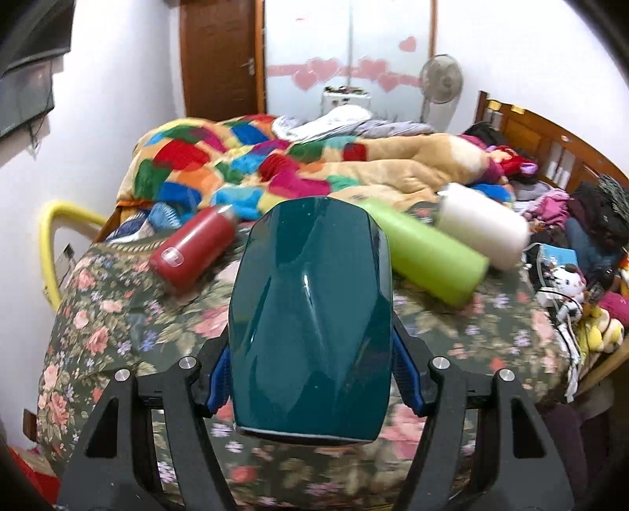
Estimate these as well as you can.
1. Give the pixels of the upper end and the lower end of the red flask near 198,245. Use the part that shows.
235,209 and 163,281
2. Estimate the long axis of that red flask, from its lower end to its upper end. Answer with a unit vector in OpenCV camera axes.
(0.41, -0.66, 0.63)
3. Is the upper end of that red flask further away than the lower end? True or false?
true
